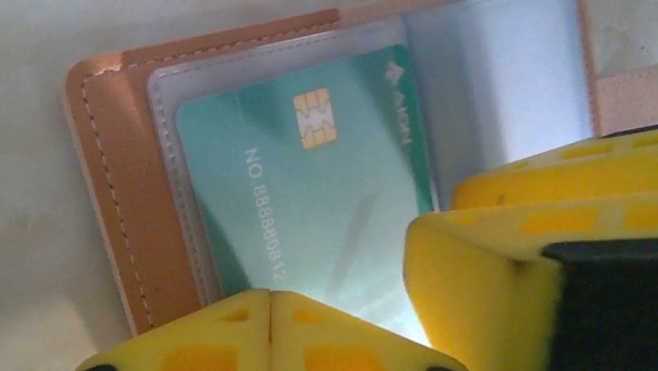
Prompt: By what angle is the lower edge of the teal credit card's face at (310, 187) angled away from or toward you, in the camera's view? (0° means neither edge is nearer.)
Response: 4 degrees away from me

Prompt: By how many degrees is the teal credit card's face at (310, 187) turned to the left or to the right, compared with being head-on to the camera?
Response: 33 degrees to the right

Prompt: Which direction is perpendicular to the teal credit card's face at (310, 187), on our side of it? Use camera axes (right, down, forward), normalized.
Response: (0.57, 0.06, -0.82)

